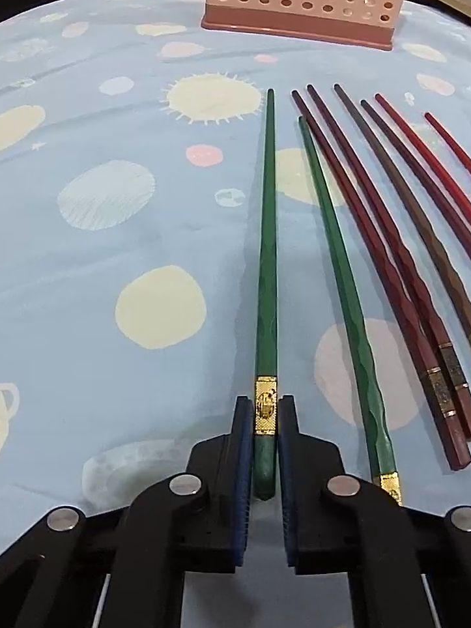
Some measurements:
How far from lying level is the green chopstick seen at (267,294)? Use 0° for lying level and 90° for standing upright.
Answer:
2 degrees
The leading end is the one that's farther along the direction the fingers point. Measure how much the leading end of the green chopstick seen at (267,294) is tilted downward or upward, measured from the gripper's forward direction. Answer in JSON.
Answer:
{"direction": "up", "degrees": 41}
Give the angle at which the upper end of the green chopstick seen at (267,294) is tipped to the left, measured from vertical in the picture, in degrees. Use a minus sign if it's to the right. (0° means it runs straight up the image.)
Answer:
-1
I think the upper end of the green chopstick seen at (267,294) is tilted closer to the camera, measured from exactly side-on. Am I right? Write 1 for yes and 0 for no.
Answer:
0
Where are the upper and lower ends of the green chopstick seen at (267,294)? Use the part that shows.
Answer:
(270,89) and (263,499)
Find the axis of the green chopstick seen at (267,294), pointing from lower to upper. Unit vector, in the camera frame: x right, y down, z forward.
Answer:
[0.06, -0.85, 0.52]
